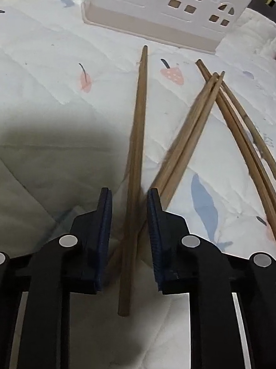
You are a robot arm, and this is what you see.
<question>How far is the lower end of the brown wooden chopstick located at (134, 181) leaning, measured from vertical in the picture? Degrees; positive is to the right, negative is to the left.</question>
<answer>-5</answer>
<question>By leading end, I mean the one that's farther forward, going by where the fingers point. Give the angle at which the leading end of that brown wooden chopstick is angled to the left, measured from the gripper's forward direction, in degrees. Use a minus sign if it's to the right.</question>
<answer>-6</answer>
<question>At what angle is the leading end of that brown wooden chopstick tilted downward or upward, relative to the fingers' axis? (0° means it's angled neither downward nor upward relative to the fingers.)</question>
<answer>36° up.</answer>
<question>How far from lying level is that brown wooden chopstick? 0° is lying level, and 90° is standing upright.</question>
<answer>1°.</answer>
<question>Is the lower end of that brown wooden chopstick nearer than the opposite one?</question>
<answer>Yes.</answer>
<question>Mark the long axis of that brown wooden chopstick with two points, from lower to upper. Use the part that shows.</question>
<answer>(123, 316) and (144, 45)</answer>
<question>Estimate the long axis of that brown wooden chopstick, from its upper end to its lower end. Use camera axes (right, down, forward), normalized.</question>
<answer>[-0.06, 0.89, -0.46]</answer>
